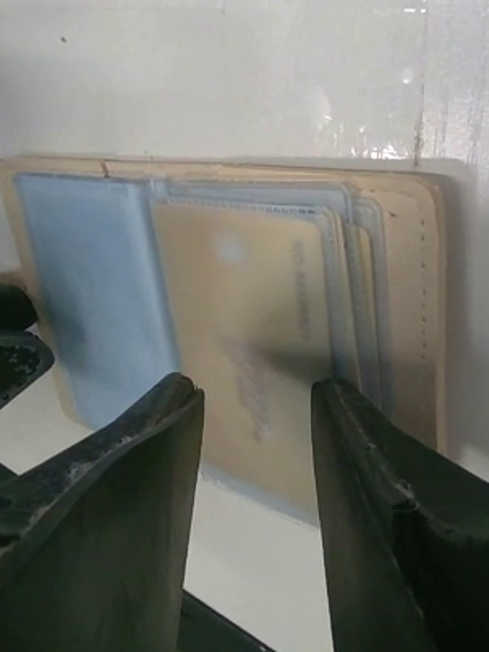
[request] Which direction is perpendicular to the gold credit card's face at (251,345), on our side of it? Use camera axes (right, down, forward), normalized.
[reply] [-0.61, 0.40, -0.68]
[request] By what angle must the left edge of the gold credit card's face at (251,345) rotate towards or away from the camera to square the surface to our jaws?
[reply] turn it 36° towards the camera
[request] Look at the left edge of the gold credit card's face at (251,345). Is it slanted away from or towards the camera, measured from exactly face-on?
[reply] away
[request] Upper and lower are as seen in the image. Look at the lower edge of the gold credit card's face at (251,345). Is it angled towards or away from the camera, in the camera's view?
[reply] away
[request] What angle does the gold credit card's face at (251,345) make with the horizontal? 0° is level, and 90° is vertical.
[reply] 1°
